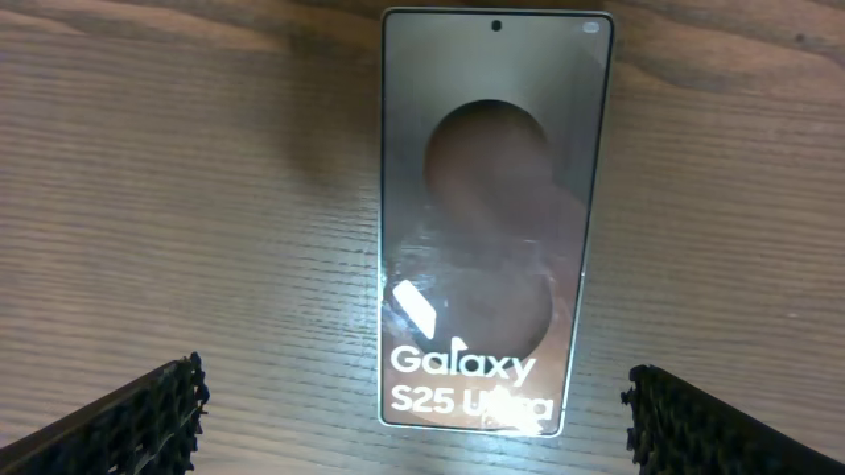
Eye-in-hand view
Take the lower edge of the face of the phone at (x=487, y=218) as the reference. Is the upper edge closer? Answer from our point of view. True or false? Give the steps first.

Normal (right, down, forward): x=-0.06, y=0.25, z=-0.97
Result: True.

